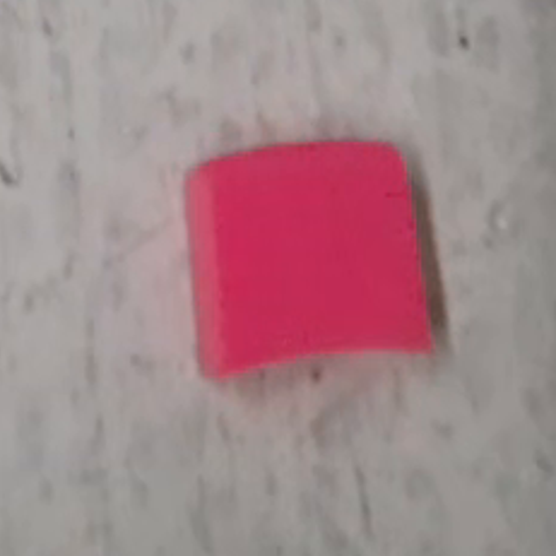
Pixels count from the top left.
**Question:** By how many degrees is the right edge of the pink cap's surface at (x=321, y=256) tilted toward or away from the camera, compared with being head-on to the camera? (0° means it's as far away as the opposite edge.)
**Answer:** 16° away

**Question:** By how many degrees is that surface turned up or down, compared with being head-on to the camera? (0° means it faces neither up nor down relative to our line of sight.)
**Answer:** 8° up

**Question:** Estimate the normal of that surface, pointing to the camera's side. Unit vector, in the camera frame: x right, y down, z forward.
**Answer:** x=0.26, y=-0.12, z=-0.96

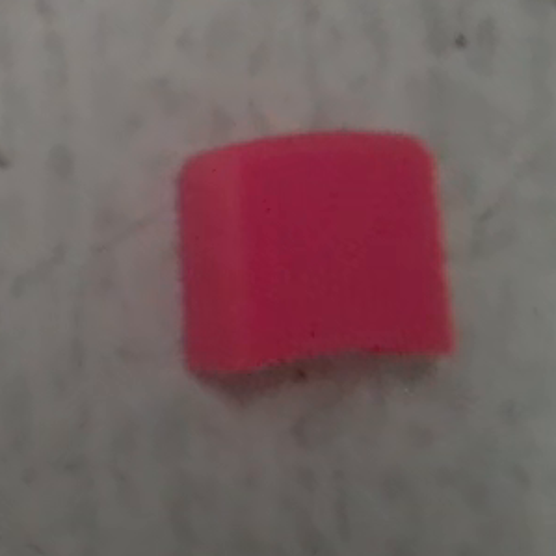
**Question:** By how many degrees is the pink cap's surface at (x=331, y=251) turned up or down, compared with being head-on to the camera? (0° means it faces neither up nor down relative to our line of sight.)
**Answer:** 11° up

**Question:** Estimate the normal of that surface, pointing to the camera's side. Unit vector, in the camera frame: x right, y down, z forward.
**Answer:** x=0.49, y=-0.15, z=-0.86

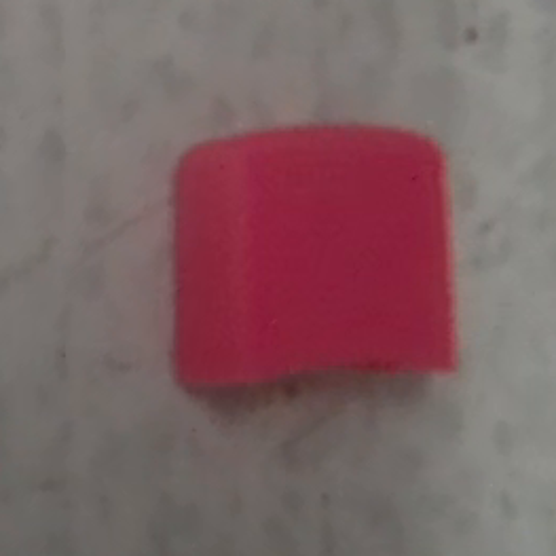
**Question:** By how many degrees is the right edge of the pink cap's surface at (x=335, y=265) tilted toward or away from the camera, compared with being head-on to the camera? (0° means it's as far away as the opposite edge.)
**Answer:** 37° away

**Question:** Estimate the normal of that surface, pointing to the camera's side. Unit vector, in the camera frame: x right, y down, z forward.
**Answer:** x=0.57, y=-0.15, z=-0.81

